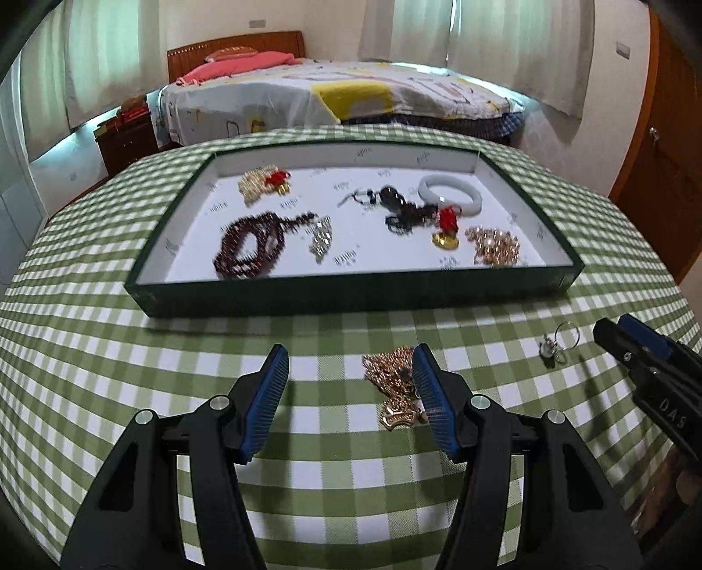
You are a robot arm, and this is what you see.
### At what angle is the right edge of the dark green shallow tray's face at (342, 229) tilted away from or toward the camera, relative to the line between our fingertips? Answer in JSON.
{"direction": "away", "degrees": 1}

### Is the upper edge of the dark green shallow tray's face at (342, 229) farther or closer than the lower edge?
Farther

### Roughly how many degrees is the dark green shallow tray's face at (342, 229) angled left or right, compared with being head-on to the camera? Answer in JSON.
{"direction": "right", "degrees": 1}

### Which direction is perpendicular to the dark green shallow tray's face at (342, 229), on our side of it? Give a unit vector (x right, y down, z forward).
x=0.03, y=-0.65, z=-0.76

